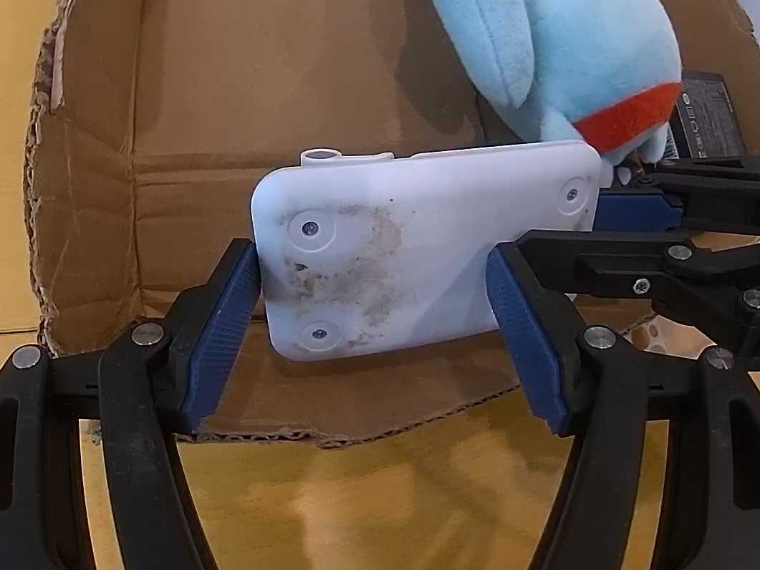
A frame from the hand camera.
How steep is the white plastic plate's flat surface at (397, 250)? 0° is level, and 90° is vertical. 48°
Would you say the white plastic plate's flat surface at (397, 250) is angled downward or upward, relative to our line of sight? down
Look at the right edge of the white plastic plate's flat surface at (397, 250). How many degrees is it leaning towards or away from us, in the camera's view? 15° away
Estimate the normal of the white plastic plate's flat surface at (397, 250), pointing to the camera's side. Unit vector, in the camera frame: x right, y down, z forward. [0.19, 0.54, -0.82]
